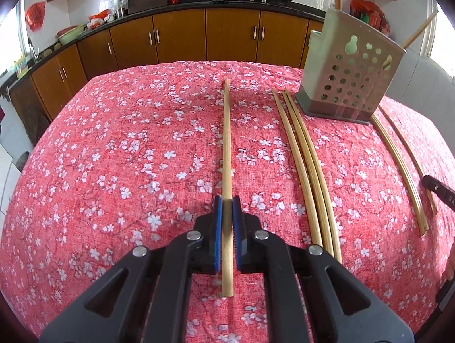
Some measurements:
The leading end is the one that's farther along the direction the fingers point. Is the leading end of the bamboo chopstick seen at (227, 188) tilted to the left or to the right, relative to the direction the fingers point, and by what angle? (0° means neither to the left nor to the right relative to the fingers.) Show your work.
Ends: upper (226, 78); lower (227, 296)
Axis, lower to upper (right, down, forward): x=0.00, y=-0.83, z=0.56
Fingers: x=-0.01, y=-0.33, z=0.94
Result: 0°.

